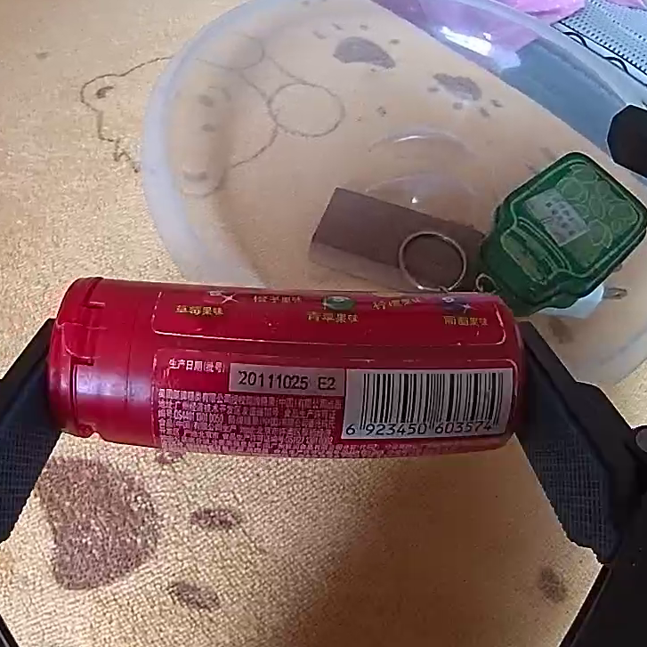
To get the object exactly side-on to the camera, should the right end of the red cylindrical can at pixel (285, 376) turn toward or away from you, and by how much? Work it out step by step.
Ends: right (523, 367); left (47, 358)
Axis, left to right (right, down, forward): x=1.00, y=0.01, z=0.10
Result: turn it toward me by 2°
